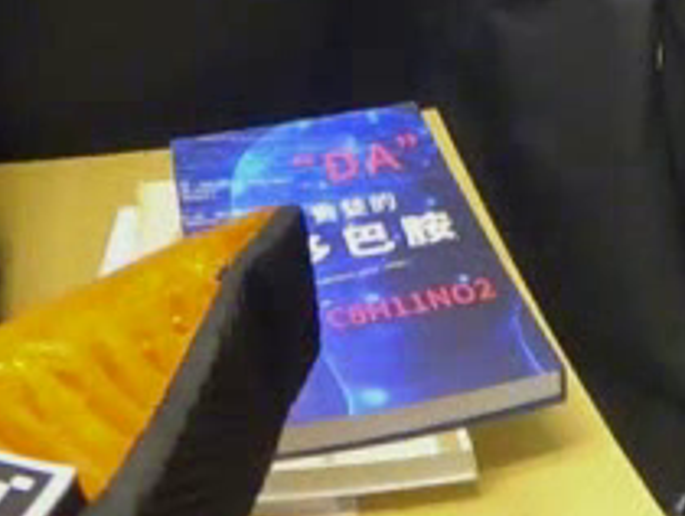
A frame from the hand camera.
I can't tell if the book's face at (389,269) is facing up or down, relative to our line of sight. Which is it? Up.
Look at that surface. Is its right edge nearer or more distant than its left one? Nearer.
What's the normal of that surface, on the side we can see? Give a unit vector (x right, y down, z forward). (-0.17, -0.68, -0.72)
